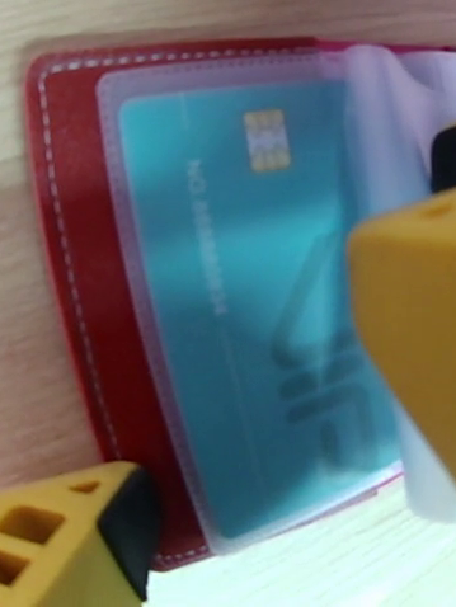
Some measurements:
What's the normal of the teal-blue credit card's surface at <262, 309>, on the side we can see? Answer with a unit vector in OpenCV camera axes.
x=0.34, y=0.13, z=-0.93

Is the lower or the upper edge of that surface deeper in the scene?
lower

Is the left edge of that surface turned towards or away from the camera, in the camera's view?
towards

